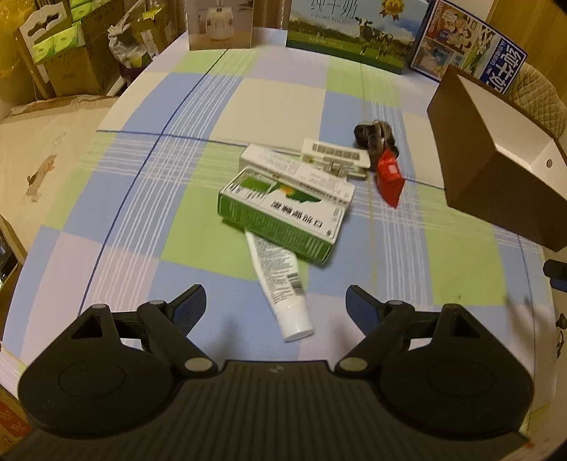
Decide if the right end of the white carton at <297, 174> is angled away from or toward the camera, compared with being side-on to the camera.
toward

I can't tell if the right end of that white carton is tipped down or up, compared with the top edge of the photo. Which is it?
down

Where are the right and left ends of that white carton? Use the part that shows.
<351, 199> and <242, 151>

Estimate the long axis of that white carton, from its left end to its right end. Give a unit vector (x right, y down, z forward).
(0.90, 0.43, -0.12)

